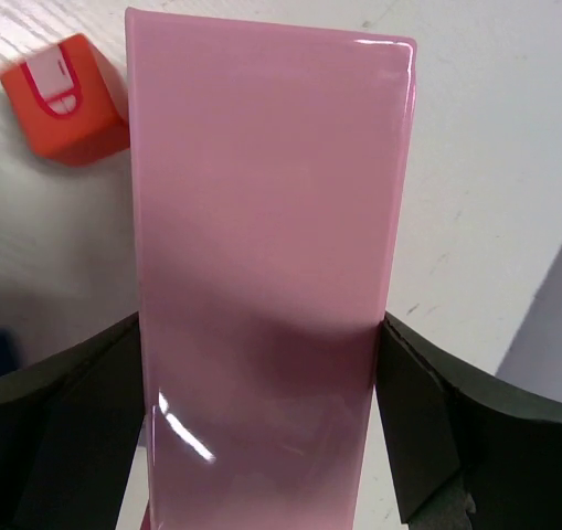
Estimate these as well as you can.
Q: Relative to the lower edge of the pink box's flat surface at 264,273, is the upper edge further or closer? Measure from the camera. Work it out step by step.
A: Normal (right, down, forward): x=0.09, y=0.31, z=-0.95
Result: Closer
